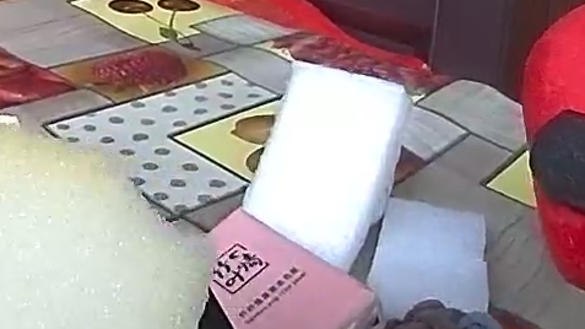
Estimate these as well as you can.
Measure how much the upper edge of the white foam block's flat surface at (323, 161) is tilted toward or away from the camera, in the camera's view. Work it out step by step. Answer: Normal (right, down, forward): [-0.08, -0.23, -0.97]
Result: 14 degrees away
